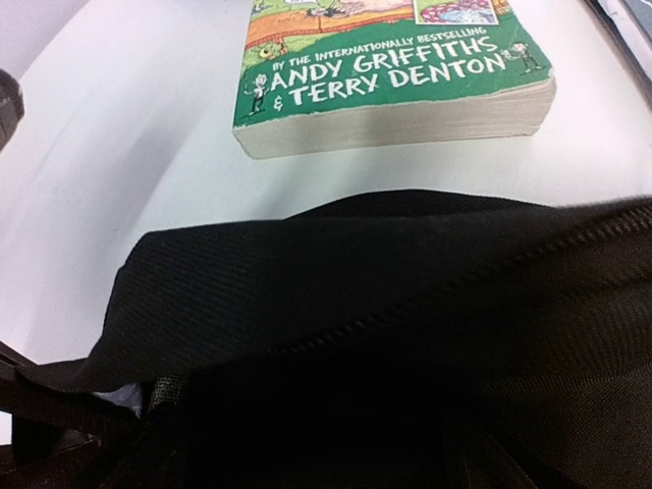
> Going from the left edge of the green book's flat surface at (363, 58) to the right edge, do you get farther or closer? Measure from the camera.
Closer
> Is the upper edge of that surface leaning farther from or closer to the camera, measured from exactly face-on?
Farther
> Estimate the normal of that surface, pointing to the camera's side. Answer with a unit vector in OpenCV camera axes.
[-0.20, -0.32, -0.93]
